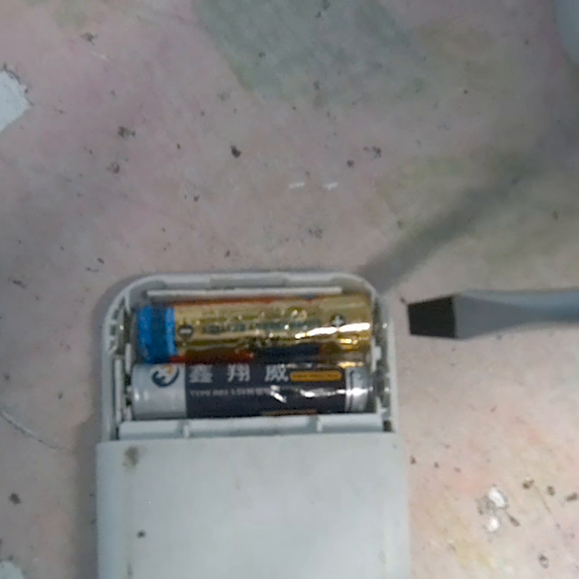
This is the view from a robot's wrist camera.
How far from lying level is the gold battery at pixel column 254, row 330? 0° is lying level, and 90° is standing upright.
0 degrees
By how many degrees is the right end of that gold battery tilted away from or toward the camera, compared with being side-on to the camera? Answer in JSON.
{"direction": "away", "degrees": 3}
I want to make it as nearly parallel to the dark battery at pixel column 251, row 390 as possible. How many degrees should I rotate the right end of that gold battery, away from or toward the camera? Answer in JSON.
{"turn": "none", "degrees": 0}
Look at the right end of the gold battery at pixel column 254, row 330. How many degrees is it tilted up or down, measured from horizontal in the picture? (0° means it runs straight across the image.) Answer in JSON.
{"direction": "up", "degrees": 2}
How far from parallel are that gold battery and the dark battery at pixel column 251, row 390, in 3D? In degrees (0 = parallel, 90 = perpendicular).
2 degrees
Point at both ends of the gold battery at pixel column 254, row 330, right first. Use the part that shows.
column 373, row 327 and column 134, row 334
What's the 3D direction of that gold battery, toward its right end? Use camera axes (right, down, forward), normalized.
(0.99, -0.02, 0.11)
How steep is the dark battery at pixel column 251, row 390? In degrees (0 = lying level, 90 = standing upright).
0 degrees
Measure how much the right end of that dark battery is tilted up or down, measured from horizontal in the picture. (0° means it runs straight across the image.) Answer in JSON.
{"direction": "none", "degrees": 0}
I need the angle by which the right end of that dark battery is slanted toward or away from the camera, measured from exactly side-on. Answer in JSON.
{"direction": "away", "degrees": 2}
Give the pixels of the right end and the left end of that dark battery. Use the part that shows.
column 371, row 389 and column 130, row 391
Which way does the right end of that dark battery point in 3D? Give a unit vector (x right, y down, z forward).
(0.99, 0.01, 0.11)
